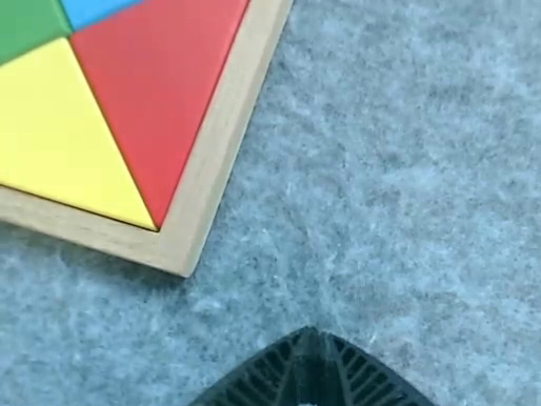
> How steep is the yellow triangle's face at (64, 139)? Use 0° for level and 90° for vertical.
0 degrees.
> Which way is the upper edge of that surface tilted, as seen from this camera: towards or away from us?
Away from us.
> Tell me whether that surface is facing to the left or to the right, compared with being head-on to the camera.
To the left.
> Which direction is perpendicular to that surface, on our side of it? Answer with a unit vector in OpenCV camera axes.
(-0.16, -0.27, -0.95)
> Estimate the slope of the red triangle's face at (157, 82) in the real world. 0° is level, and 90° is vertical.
1 degree.
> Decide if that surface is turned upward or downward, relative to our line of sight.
Upward.
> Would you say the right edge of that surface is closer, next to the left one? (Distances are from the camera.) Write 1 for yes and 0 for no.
1
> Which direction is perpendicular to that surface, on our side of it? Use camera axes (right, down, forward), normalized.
(-0.15, -0.27, -0.95)
